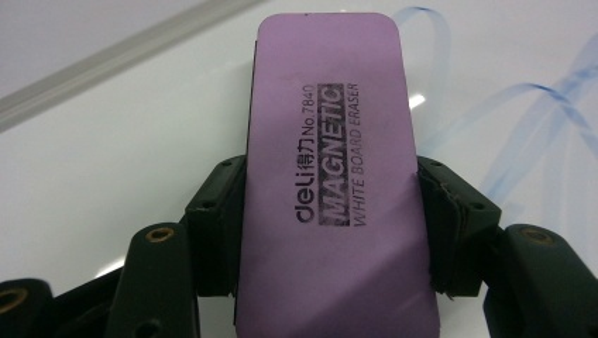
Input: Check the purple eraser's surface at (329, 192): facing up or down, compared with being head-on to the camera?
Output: Up
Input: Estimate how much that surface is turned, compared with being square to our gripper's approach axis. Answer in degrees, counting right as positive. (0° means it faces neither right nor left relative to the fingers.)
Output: -2
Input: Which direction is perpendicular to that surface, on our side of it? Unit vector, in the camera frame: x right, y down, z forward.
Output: [-0.02, -0.33, -0.95]
